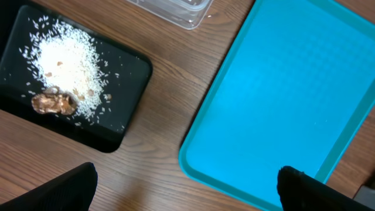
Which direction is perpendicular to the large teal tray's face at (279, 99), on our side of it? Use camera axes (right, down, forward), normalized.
(0.04, 0.14, -0.99)
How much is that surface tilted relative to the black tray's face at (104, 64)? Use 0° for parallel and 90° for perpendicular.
1 degree
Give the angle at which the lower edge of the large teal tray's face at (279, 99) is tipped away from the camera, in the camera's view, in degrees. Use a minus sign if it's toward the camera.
8
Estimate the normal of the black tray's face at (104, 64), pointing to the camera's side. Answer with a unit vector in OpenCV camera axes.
(0.06, 0.15, -0.99)
